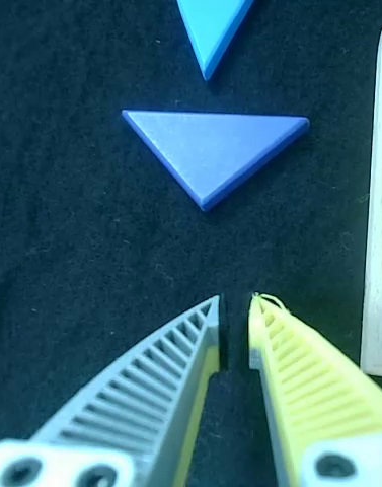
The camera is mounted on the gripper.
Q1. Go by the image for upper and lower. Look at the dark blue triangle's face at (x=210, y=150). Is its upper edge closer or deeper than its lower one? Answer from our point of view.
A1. Deeper

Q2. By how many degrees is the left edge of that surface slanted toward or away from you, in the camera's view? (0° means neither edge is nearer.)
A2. Away by 10 degrees

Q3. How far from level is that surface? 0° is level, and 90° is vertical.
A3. 1 degree

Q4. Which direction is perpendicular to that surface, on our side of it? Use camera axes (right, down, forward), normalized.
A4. (-0.20, -0.23, -0.95)

